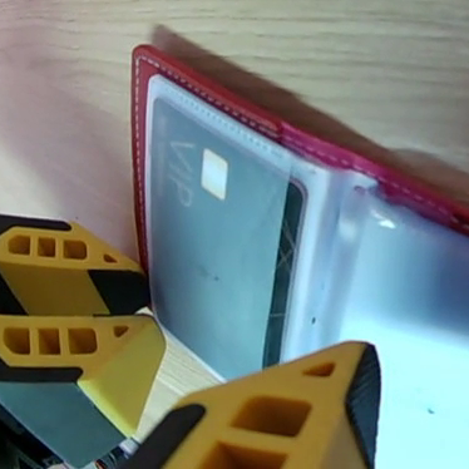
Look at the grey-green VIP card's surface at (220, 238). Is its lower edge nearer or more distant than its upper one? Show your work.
Normal (right, down, forward): (-0.70, 0.38, -0.61)
Result: more distant

